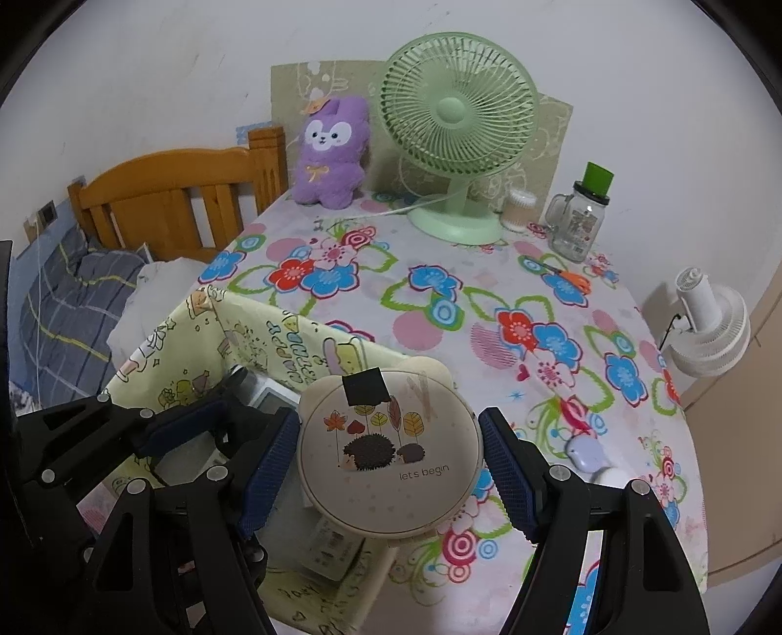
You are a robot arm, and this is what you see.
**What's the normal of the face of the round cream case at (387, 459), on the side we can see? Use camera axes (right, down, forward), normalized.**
x=-0.08, y=-0.70, z=-0.71

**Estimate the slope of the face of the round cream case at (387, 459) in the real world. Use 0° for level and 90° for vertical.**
10°

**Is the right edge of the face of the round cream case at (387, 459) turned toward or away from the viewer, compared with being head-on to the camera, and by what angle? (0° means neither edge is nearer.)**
toward the viewer by 6°

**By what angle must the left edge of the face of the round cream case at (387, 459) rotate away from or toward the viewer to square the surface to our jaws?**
turn it toward the viewer by 5°

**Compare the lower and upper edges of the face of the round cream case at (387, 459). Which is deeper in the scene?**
the upper edge

